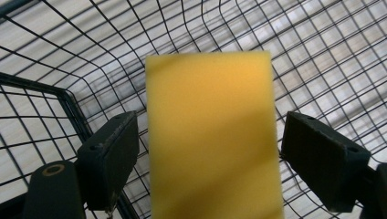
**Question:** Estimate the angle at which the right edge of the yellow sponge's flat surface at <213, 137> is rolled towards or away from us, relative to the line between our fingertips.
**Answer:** 0 degrees

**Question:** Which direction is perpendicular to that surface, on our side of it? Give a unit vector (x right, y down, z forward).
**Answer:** (0.00, -0.08, -1.00)

